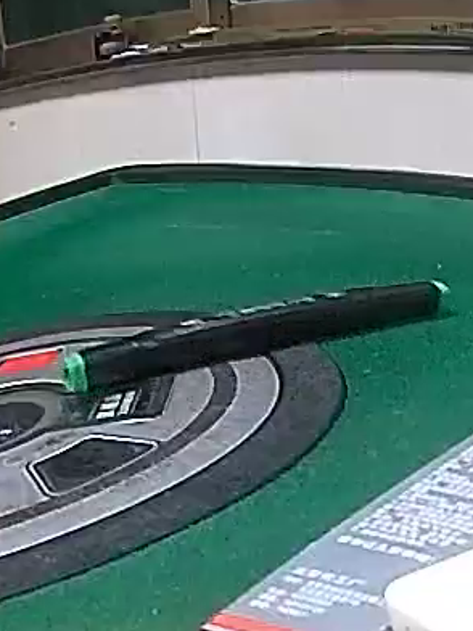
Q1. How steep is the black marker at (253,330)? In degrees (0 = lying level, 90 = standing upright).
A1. 0 deg

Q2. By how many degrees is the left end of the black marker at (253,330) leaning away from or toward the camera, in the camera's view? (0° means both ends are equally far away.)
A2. 22 deg toward

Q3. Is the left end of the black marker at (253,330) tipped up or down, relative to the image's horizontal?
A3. Down

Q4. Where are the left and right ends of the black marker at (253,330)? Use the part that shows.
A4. (64,381) and (446,296)

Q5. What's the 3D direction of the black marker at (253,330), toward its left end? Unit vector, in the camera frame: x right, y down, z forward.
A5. (-0.92, 0.20, -0.35)

